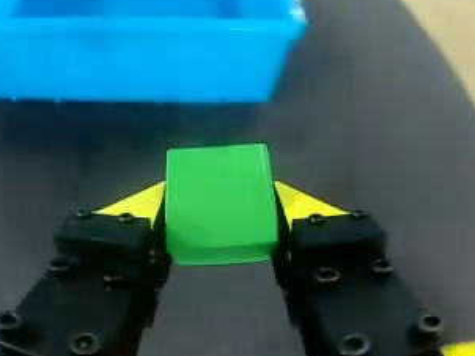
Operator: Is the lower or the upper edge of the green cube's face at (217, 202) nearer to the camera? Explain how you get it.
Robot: Normal (right, down, forward): (0.03, -0.40, -0.92)
Result: the lower edge
